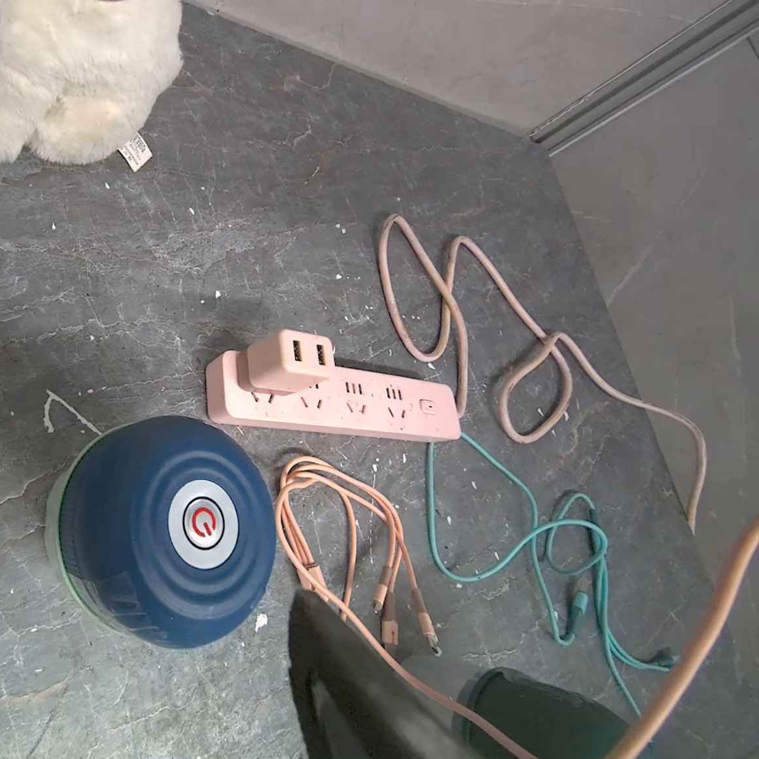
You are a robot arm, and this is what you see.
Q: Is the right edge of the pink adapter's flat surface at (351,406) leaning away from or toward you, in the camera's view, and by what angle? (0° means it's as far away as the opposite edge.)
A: away by 49°
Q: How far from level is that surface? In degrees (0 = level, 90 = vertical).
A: 2°
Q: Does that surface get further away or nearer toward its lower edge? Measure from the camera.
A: nearer
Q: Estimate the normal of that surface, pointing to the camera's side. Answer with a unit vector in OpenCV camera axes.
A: (0.76, -0.24, -0.60)
